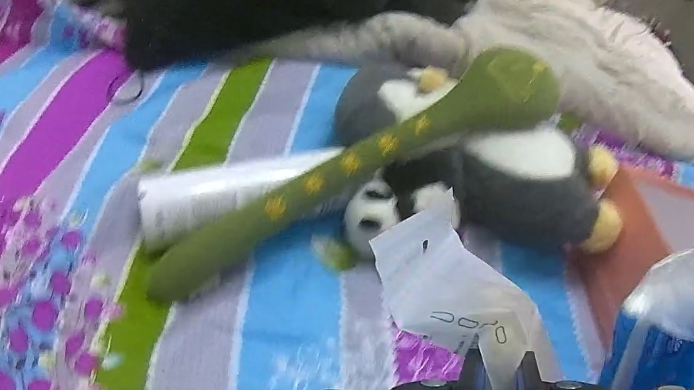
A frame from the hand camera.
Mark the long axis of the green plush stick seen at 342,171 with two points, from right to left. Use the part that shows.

550,67 and 149,296

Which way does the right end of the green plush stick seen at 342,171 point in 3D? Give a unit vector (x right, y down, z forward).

x=0.83, y=-0.48, z=0.29

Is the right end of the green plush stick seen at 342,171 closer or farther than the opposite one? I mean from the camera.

Farther

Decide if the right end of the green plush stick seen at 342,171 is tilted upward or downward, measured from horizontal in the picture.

Up

